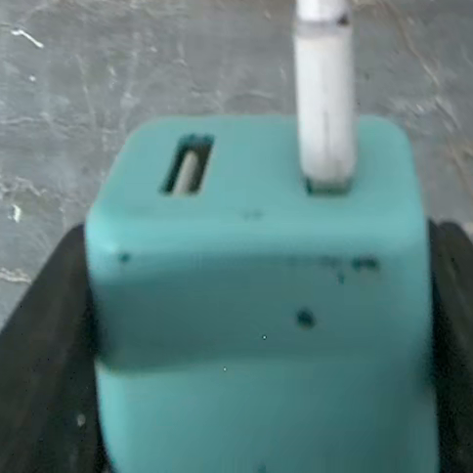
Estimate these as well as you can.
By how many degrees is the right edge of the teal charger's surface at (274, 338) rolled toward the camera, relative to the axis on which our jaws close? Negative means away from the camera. 3
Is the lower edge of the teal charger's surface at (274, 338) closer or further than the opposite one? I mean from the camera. Further.
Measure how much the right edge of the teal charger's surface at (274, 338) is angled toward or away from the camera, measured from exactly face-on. 3 degrees toward the camera.
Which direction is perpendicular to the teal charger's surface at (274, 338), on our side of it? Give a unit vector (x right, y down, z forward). (-0.08, 0.59, -0.81)
